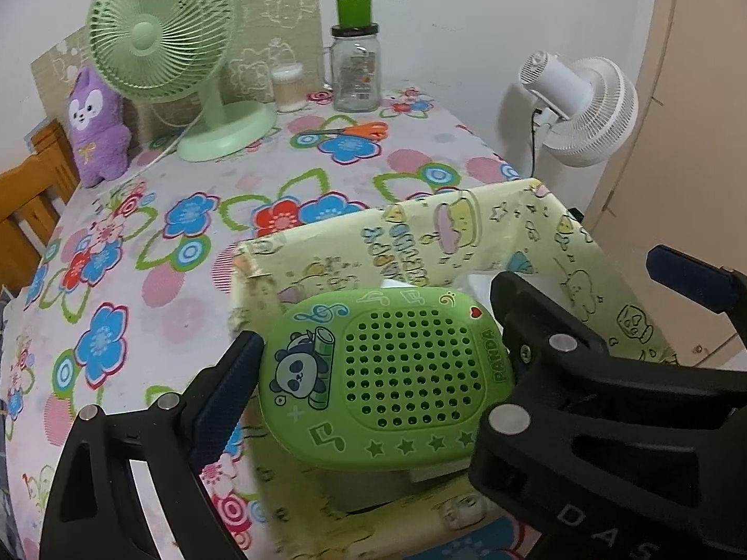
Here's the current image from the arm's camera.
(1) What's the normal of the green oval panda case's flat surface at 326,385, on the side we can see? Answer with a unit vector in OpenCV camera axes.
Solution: x=-0.01, y=-0.50, z=-0.87
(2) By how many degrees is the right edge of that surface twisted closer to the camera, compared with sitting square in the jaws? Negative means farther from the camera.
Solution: -1
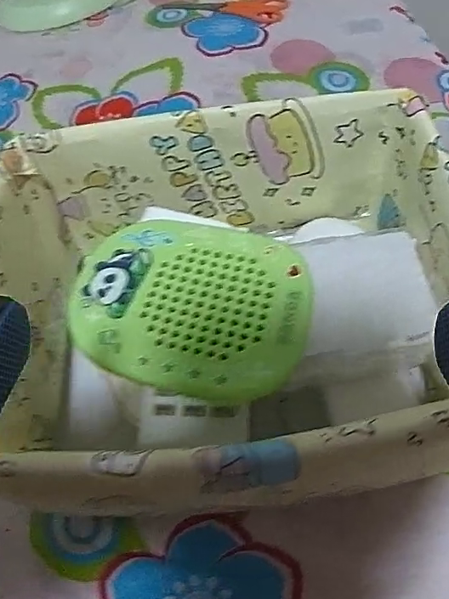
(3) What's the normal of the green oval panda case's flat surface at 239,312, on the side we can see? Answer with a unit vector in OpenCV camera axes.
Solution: x=-0.07, y=-0.53, z=-0.85
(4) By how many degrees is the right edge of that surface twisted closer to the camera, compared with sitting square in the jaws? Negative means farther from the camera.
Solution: 4
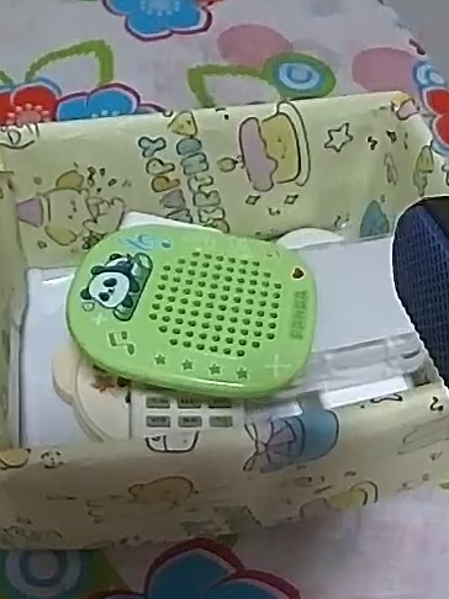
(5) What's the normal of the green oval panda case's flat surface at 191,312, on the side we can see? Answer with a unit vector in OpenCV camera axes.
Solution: x=0.10, y=-0.60, z=-0.79
